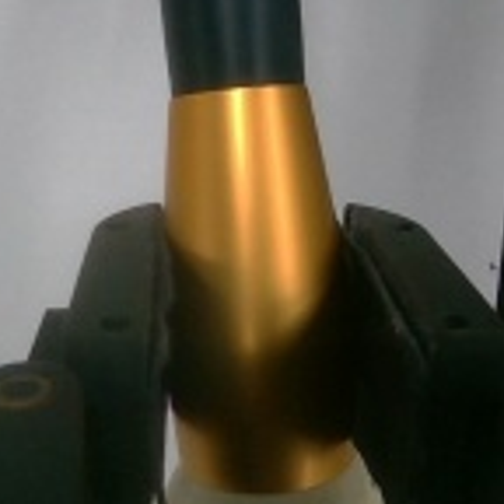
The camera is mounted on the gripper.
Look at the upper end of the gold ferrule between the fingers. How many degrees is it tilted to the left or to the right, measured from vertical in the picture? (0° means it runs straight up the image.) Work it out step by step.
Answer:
Ends: upper (246,90); lower (266,490)
Result: left by 3 degrees
